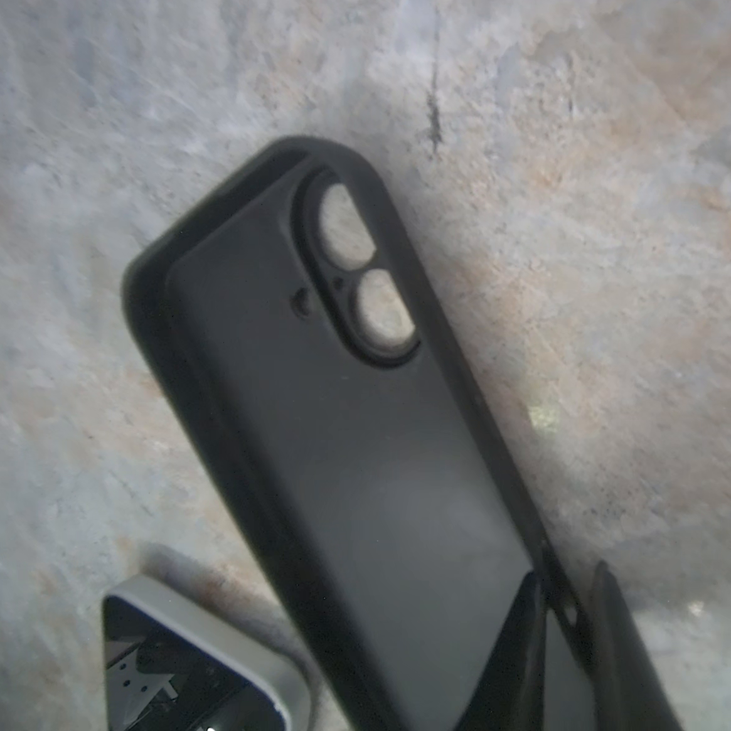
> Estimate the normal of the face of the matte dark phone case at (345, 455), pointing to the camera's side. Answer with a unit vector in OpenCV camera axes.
x=-0.61, y=0.25, z=-0.75
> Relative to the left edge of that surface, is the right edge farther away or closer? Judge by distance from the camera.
closer
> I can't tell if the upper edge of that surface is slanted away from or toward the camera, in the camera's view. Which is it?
toward the camera
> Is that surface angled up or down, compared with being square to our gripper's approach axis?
up
